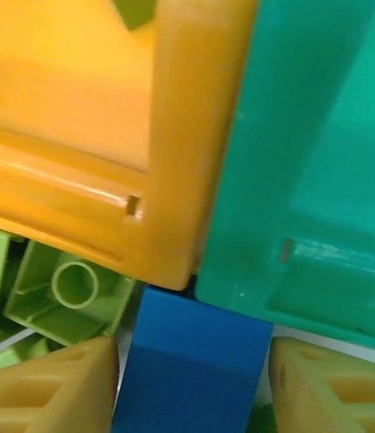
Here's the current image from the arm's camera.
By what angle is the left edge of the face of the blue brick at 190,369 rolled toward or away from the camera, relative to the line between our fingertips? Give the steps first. Normal (right, down, forward): [-0.07, 0.04, -1.00]
Line between the fingertips: [1.00, 0.00, -0.01]
Result: Away from the camera by 4 deg.
